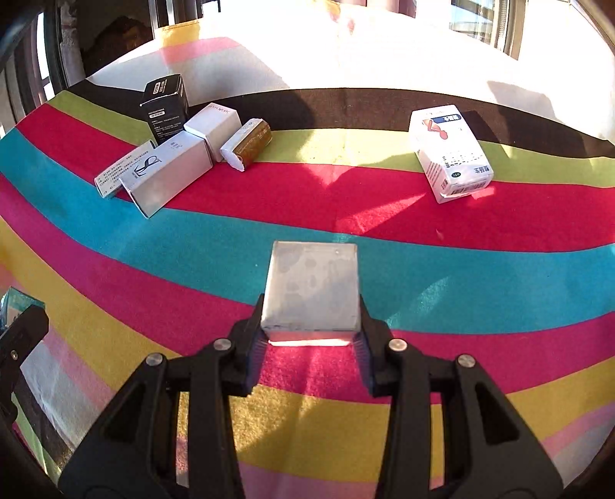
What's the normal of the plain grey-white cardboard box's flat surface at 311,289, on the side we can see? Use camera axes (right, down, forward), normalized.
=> x=-0.04, y=-0.48, z=-0.88
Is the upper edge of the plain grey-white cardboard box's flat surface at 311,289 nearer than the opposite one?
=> No
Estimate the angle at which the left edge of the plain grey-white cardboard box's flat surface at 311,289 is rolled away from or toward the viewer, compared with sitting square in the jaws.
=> Away by 2°
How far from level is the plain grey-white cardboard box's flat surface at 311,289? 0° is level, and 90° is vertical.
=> 7°
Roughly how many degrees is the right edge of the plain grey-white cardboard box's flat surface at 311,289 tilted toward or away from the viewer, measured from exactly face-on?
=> Toward by 1°
